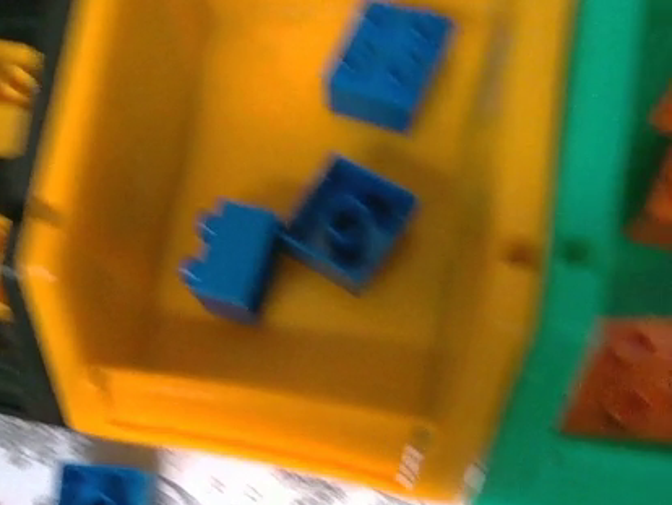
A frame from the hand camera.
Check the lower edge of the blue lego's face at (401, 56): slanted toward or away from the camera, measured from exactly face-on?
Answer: toward the camera
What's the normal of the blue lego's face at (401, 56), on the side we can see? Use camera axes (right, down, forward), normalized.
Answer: [0.00, -0.27, -0.96]
